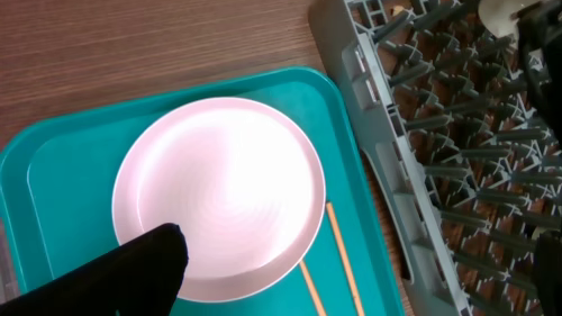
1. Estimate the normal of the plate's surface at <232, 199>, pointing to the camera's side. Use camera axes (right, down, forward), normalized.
(0.10, -0.01, -1.00)
